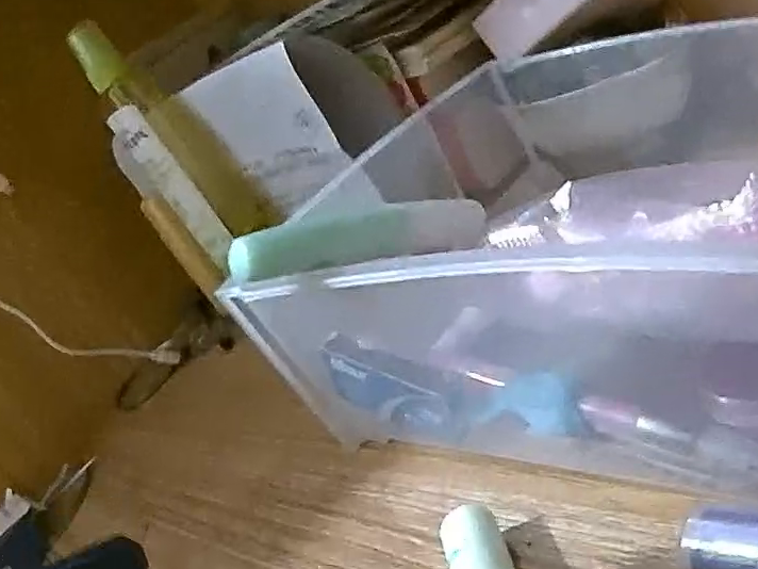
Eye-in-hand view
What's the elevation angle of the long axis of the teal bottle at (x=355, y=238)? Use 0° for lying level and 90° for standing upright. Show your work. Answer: Ends: right (x=485, y=219); left (x=227, y=265)
Axis, left to right (right, down, forward): [0.92, -0.17, 0.35]
Up: [-0.52, -0.77, -0.38]
Result: 29°
